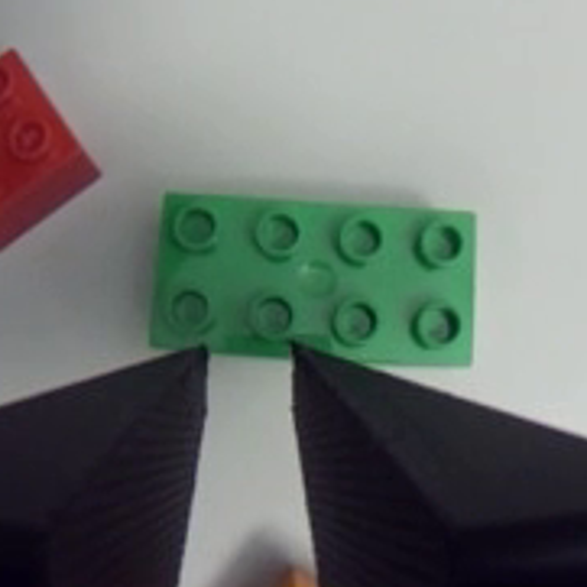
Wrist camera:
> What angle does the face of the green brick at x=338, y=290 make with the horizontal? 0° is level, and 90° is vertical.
0 degrees.
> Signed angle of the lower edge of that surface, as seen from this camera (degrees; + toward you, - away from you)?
7
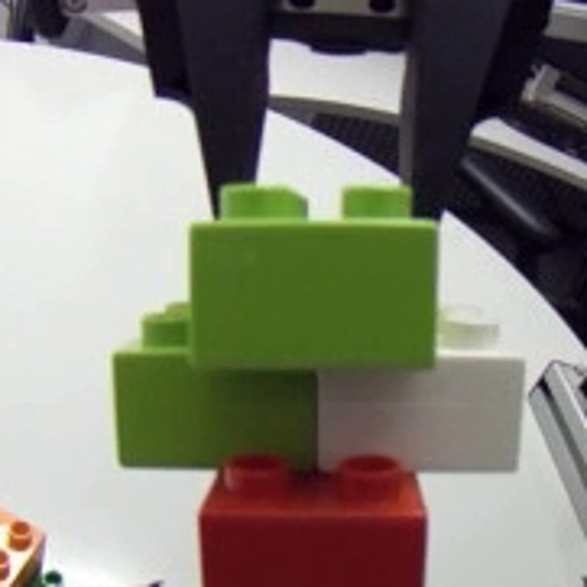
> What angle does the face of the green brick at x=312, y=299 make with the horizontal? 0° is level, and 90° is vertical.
69 degrees.
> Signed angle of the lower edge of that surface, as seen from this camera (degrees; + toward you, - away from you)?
-6
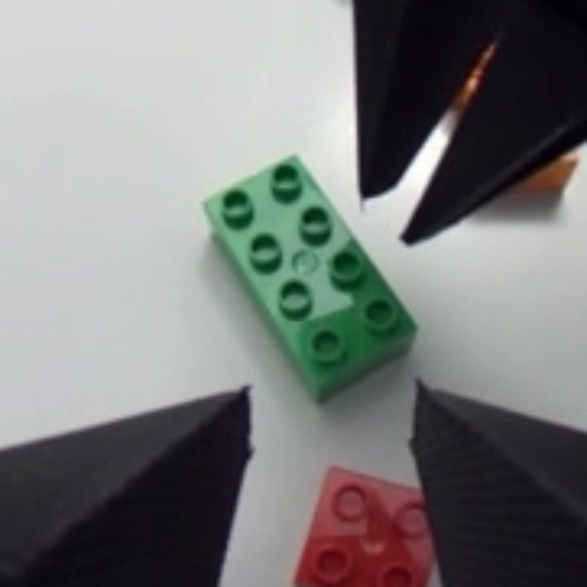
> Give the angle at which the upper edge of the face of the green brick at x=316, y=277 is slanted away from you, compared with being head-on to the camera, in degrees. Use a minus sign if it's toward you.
23
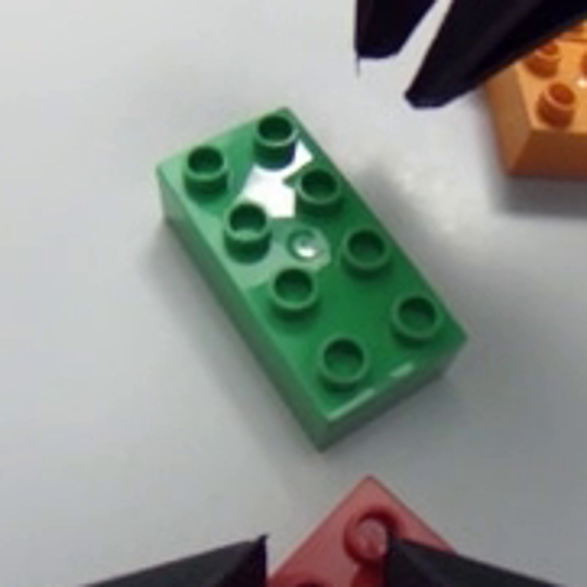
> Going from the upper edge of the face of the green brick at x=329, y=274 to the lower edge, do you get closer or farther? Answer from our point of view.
Closer.
